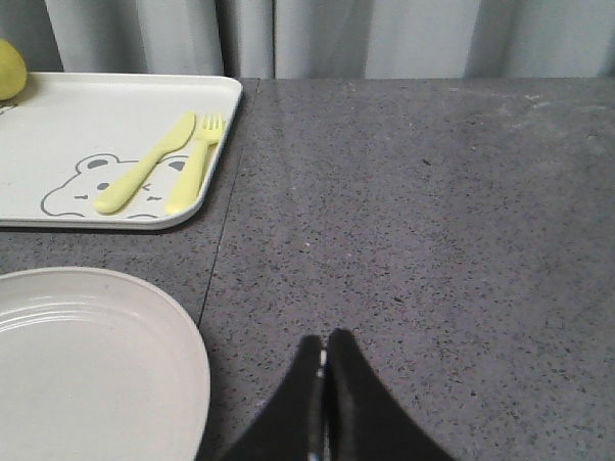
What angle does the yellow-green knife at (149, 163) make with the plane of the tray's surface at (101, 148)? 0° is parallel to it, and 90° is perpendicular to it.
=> 2 degrees
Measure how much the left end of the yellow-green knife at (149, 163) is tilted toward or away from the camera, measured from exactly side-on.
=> 49 degrees toward
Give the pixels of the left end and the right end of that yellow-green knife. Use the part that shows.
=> (99, 211) and (197, 116)
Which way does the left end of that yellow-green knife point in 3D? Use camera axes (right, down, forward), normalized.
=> [-0.24, 0.58, -0.78]
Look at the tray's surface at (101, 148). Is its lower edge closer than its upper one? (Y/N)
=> Y
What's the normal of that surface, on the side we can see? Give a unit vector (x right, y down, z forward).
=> [-0.02, -0.78, -0.63]
